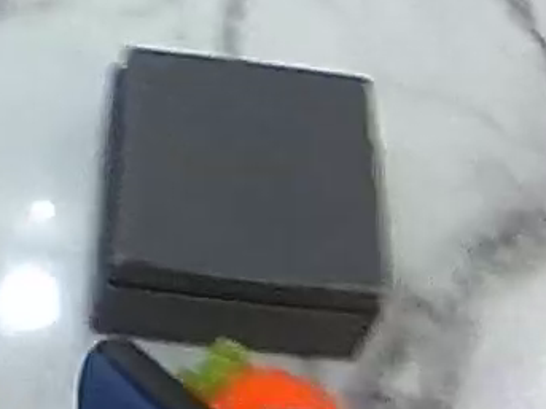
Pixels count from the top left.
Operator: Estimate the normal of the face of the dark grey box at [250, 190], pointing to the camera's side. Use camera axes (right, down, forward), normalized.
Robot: x=0.24, y=-0.56, z=-0.79
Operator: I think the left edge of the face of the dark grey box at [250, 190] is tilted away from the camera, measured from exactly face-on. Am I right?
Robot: No.
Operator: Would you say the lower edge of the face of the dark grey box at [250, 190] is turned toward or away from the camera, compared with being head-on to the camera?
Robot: Toward.
